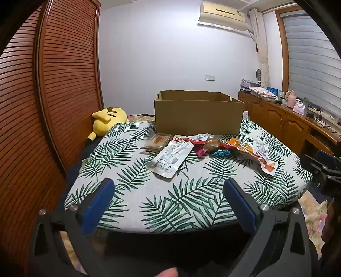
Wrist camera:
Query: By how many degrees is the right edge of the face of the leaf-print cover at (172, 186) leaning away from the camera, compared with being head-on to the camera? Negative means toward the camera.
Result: 0
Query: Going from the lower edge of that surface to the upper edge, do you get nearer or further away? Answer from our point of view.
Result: further away
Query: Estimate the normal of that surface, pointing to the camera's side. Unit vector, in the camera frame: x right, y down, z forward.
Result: [-0.01, -0.89, -0.46]
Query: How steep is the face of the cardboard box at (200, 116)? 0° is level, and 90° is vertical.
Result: 87°
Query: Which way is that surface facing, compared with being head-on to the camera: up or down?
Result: down
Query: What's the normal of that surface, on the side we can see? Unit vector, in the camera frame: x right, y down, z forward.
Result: [-0.01, 0.50, -0.86]
